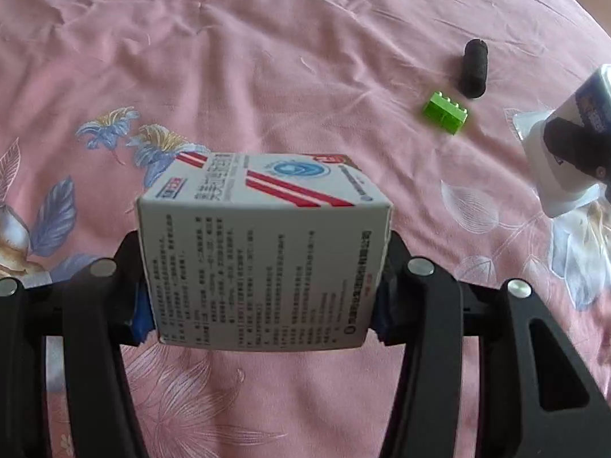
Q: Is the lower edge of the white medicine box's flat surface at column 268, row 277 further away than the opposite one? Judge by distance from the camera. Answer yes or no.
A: yes
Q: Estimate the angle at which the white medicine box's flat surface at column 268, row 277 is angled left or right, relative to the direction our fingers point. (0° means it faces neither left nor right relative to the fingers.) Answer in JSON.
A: {"direction": "none", "degrees": 0}
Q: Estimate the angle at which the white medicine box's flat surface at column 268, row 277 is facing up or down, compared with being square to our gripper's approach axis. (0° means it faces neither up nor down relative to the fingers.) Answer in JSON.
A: {"direction": "up", "degrees": 8}
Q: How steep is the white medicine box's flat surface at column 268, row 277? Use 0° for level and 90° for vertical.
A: 45 degrees
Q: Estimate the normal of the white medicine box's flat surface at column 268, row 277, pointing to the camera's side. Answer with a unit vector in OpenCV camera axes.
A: x=0.12, y=0.43, z=-0.89
